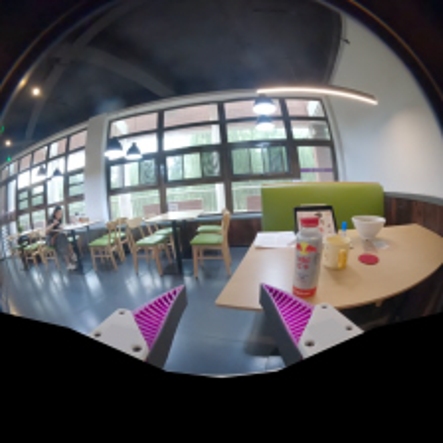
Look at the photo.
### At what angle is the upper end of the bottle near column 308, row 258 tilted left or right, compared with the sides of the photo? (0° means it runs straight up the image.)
right by 5°

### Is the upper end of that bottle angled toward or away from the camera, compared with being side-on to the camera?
toward the camera

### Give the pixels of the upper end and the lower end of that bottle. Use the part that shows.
column 310, row 218 and column 303, row 297

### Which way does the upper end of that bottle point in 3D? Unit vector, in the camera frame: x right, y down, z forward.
[-0.03, -1.00, -0.07]

